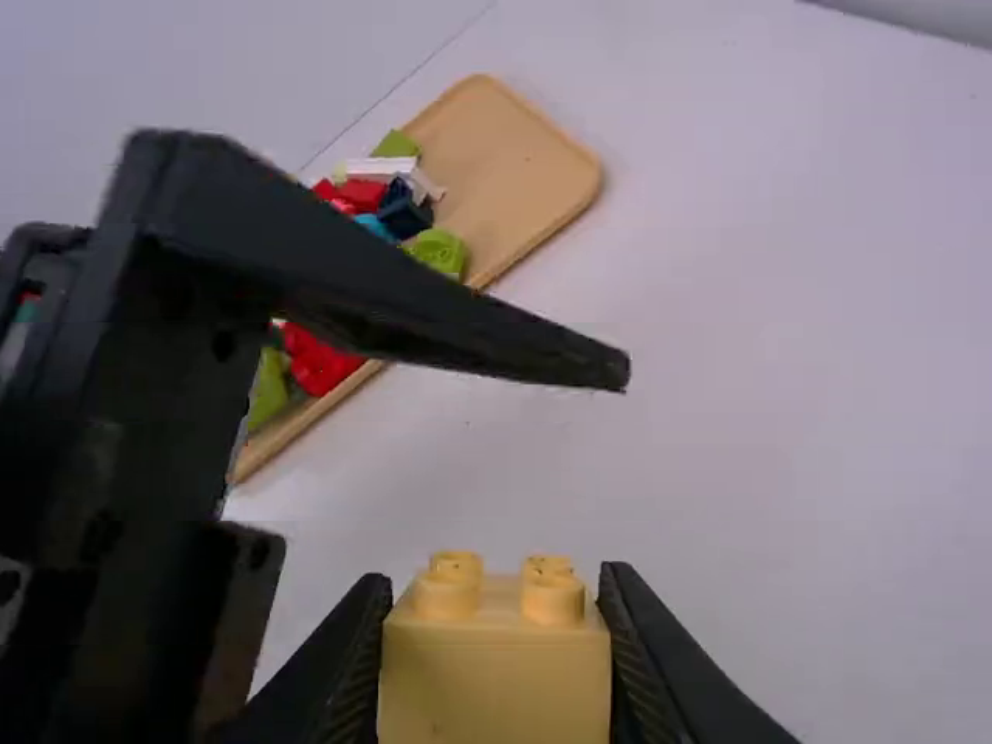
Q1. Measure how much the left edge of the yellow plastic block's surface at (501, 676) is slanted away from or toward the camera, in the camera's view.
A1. 2° toward

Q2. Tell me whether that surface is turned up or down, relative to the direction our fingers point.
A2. up

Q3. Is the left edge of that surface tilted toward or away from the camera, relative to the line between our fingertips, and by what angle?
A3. 2° toward

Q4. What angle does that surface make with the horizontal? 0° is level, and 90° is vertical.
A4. 42°

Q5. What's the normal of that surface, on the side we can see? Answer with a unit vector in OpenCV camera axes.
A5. x=0.02, y=-0.11, z=-0.99

